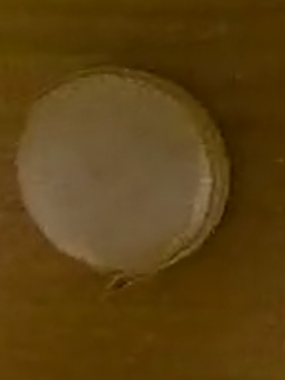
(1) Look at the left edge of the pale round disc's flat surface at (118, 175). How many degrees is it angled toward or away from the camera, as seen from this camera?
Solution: away by 27°
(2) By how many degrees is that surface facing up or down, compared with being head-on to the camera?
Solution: down by 6°
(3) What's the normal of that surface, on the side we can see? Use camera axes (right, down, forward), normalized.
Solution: (-0.43, 0.11, -0.90)
